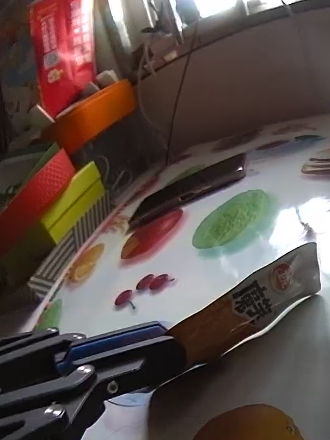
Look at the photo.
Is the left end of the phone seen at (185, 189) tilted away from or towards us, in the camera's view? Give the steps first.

Ends: left (126, 222); right (248, 162)
Axis, right to left (right, down, forward): x=-0.84, y=0.39, z=0.37
Result: away from us

